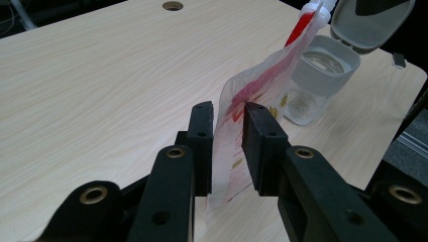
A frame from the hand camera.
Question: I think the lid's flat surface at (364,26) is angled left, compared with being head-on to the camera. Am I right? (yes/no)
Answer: yes

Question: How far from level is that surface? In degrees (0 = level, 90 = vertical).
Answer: 81°

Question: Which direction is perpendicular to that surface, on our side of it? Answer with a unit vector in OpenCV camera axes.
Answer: (-0.75, 0.37, -0.55)

